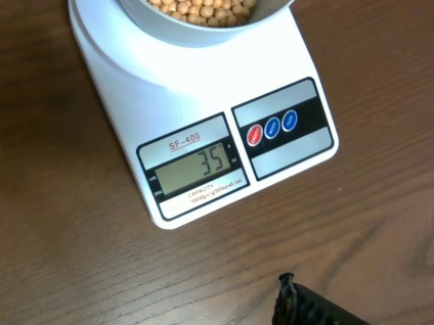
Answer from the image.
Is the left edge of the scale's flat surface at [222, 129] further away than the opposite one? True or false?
false

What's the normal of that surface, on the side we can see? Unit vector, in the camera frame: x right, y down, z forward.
x=0.39, y=-0.03, z=-0.92

